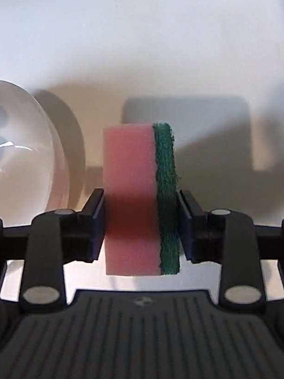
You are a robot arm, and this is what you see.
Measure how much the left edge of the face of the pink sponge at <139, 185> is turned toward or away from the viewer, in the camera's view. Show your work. Normal (right, down, forward): [-0.12, -0.23, -0.96]
Result: Away by 8°.
